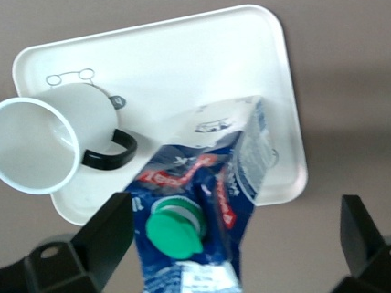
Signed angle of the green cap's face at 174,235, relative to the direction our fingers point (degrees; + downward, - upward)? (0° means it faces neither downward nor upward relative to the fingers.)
8

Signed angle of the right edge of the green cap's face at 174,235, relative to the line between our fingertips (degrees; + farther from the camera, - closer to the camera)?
-14

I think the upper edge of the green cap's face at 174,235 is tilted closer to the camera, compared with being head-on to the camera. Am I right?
yes

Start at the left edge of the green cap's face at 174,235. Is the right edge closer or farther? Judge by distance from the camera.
closer

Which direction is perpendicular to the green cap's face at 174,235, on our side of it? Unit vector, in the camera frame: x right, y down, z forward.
(-0.40, 0.42, -0.82)

